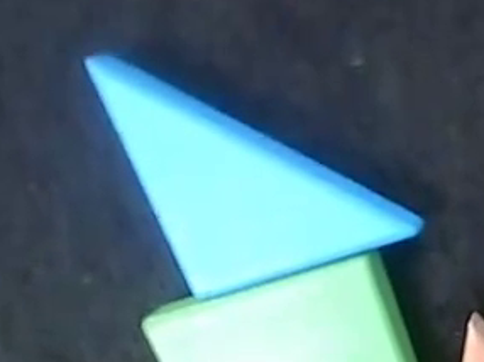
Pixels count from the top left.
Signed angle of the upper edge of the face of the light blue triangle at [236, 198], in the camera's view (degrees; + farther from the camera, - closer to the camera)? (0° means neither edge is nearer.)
-10
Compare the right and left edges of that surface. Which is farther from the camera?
the left edge
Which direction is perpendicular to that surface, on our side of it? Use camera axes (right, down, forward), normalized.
[-0.33, 0.15, -0.93]
